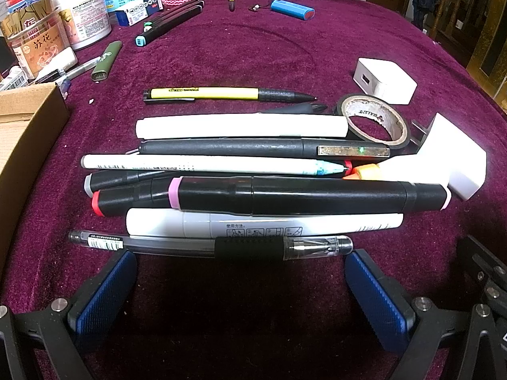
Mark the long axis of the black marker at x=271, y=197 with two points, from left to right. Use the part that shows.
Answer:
x=92, y=190 and x=449, y=198
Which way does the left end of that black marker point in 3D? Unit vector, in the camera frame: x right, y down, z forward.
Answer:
[-1.00, -0.03, 0.03]
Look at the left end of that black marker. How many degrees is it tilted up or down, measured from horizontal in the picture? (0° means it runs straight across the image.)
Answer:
1° up
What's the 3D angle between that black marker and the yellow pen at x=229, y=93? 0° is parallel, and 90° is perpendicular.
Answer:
4°
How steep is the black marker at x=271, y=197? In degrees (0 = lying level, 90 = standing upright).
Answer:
3°
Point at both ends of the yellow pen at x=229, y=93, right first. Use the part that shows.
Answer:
x=316, y=98 and x=143, y=96
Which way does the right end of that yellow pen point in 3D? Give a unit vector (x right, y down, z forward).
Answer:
[1.00, 0.03, 0.04]
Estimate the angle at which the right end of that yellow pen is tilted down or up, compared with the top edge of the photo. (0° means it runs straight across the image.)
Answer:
1° down
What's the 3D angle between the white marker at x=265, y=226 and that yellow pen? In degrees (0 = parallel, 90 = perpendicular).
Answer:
2°
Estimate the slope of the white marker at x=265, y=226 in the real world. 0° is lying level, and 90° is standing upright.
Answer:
1°
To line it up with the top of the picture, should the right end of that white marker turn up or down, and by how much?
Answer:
0°
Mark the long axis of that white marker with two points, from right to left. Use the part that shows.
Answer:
x=403, y=220 and x=125, y=221
